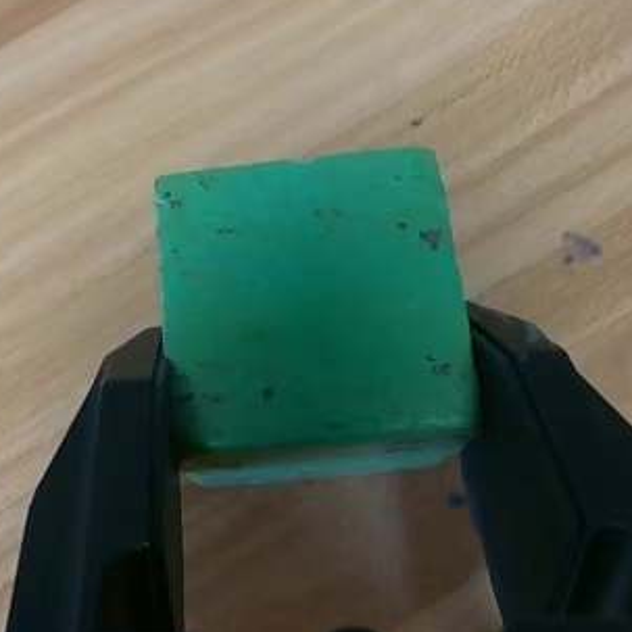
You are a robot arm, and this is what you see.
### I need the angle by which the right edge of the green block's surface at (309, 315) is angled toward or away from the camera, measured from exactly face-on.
away by 1°

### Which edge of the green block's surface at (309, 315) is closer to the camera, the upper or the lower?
lower

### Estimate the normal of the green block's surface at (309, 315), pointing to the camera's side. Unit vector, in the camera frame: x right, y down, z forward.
(0.03, -0.29, -0.96)

